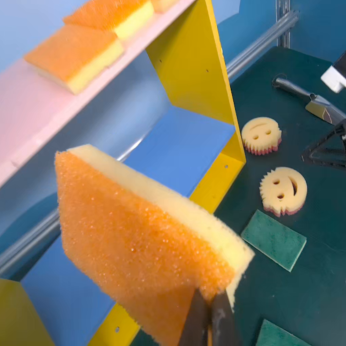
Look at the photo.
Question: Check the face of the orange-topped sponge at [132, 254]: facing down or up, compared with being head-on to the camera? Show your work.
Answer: Normal (right, down, forward): (-0.65, 0.19, -0.73)
Result: down

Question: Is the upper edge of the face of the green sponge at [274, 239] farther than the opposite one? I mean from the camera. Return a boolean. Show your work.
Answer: Normal (right, down, forward): (-0.39, -0.50, -0.77)
Result: true

